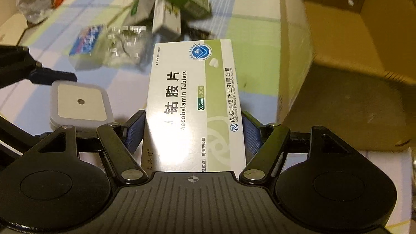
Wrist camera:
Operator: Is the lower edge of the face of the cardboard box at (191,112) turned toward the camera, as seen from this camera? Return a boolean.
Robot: true
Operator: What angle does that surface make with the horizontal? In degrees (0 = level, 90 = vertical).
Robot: 6 degrees
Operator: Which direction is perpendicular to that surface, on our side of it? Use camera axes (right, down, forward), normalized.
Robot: (-0.03, -0.38, -0.93)
